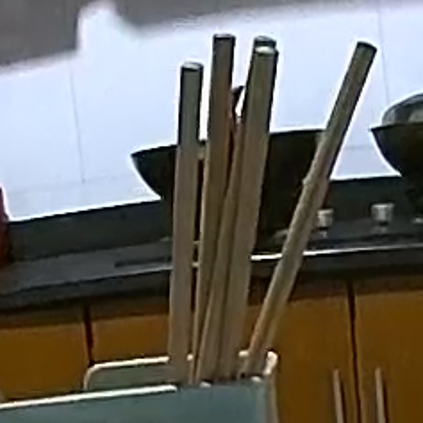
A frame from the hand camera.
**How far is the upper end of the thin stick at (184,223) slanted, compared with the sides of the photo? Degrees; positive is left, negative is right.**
-3

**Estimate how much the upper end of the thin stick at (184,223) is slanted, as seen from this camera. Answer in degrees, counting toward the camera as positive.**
25

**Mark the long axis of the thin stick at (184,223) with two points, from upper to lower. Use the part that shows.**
(193,65) and (177,382)

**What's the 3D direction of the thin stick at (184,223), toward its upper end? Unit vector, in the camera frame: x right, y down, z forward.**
(0.05, -0.91, -0.40)

